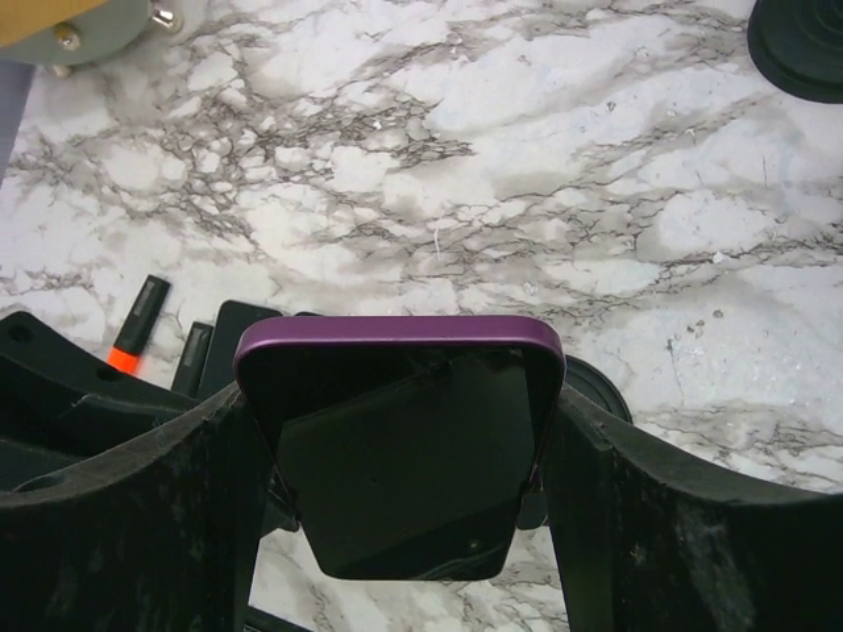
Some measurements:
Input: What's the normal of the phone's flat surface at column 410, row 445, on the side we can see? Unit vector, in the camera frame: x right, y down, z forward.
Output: x=0.00, y=0.68, z=-0.74
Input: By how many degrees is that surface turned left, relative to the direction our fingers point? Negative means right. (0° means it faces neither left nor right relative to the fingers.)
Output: 0
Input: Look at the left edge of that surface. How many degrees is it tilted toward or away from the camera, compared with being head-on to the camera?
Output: 1° away from the camera
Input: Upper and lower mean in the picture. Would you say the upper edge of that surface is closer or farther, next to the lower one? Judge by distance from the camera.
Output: Closer
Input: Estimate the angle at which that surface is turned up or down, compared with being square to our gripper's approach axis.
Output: 7° up
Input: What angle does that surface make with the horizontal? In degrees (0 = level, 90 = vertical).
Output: 56°
